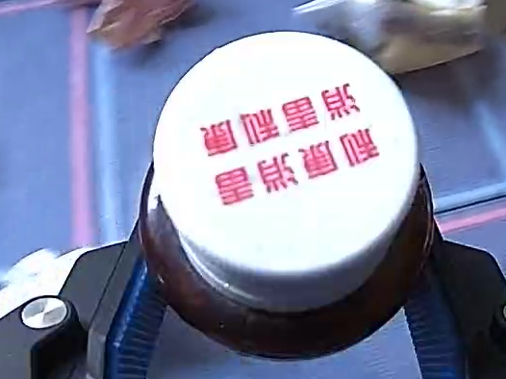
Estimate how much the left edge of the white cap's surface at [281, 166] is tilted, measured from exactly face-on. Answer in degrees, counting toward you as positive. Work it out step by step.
Normal (right, down, forward): [0.00, -0.30, -0.95]
Result: 3
